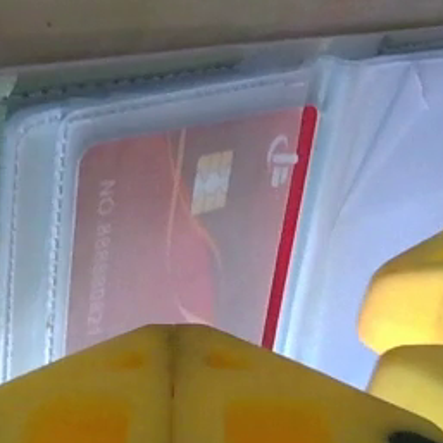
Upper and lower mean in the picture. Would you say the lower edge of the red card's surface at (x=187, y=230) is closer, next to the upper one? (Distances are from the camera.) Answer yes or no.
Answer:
No.
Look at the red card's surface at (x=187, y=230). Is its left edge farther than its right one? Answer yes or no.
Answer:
No.
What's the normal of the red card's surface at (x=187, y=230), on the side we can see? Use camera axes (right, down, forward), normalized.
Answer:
x=0.66, y=0.41, z=-0.63
